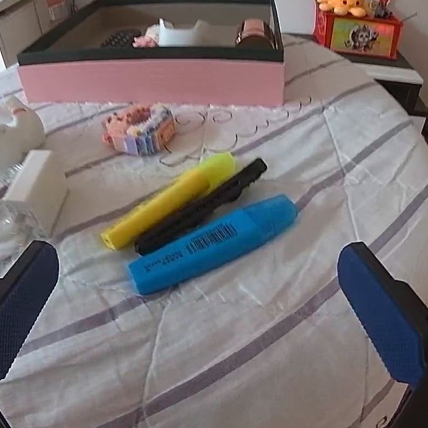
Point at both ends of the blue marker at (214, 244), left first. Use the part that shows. (133, 282) and (293, 202)
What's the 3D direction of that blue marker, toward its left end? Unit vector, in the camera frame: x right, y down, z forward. [-0.88, 0.42, -0.22]
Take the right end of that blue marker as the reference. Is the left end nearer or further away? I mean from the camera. nearer
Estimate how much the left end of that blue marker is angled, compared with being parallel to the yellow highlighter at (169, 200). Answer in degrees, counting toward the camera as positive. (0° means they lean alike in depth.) -10
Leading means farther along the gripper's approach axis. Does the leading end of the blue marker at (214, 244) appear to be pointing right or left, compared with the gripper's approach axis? right
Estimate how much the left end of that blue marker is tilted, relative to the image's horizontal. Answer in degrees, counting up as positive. -26
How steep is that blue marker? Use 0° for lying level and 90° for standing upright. 6 degrees
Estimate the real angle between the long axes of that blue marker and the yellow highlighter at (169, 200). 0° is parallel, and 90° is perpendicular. 16 degrees
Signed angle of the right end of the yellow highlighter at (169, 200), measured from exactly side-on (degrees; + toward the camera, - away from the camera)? -20
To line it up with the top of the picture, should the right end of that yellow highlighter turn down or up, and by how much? turn it down by 34 degrees
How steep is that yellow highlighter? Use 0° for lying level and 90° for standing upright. 3 degrees
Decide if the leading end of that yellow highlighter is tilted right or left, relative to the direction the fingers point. right
